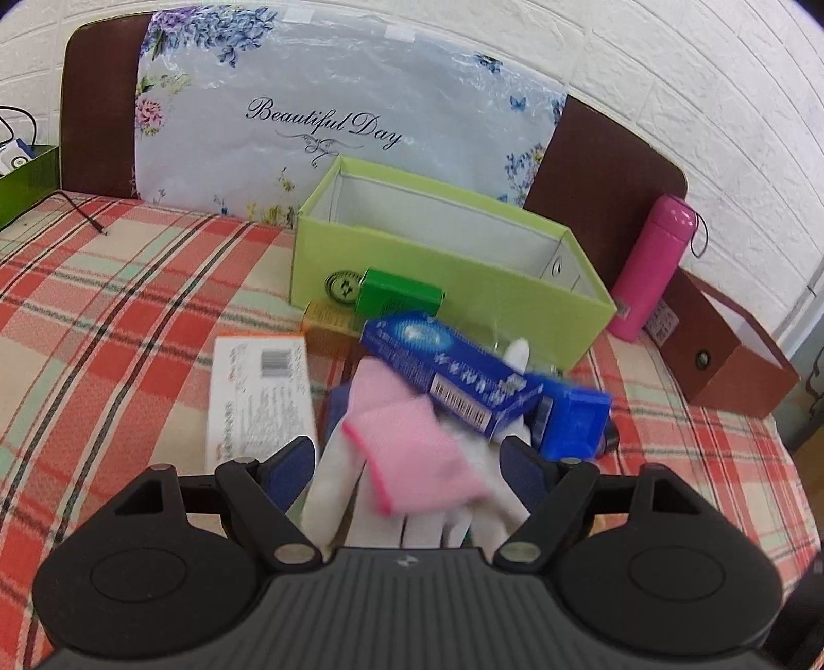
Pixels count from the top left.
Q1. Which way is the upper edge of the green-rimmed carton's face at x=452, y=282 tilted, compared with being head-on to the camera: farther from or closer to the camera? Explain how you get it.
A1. Normal (right, down, forward): x=-0.04, y=0.65, z=-0.76
Result: Closer to the camera

